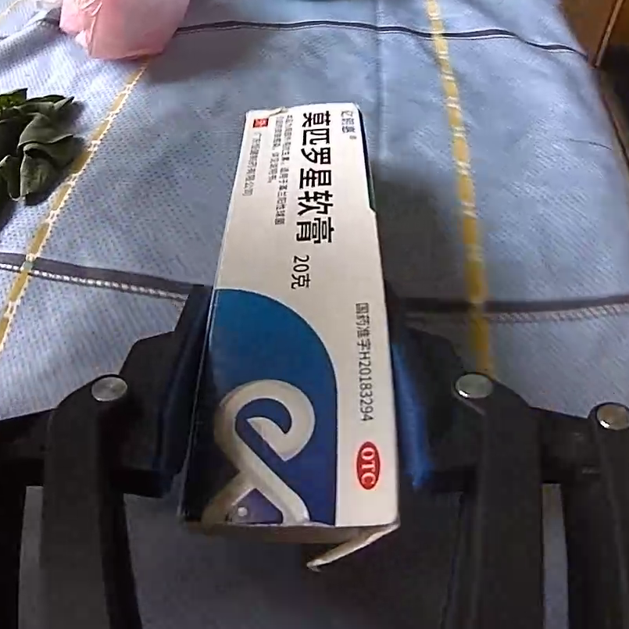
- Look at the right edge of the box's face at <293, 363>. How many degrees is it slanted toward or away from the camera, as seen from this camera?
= toward by 7 degrees
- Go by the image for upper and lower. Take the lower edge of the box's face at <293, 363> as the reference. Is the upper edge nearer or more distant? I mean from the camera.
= more distant
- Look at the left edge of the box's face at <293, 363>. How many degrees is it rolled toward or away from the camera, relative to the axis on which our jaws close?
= away by 6 degrees
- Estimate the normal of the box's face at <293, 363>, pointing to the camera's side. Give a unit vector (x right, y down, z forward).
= x=-0.07, y=-0.53, z=-0.84
